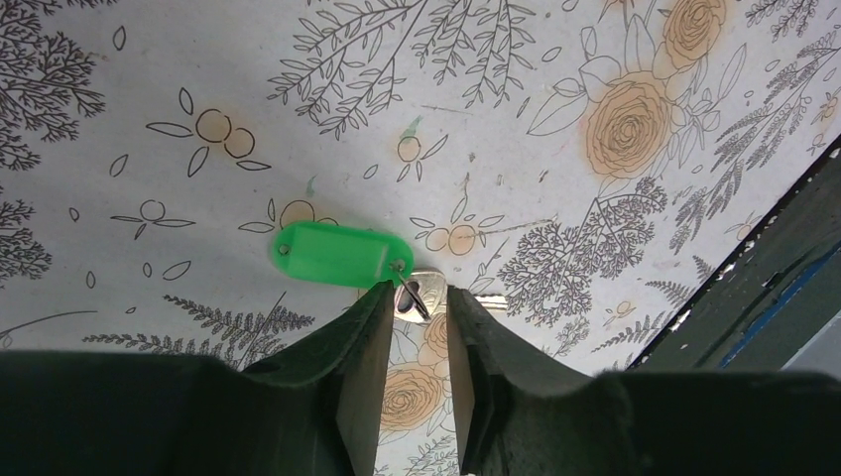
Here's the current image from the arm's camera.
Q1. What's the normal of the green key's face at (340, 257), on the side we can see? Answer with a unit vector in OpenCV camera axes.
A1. (0.29, 0.43, -0.86)

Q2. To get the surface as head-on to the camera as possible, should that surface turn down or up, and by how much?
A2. turn it 28° up

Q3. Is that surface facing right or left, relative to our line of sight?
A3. right

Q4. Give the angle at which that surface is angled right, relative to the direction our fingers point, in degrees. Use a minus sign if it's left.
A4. 18

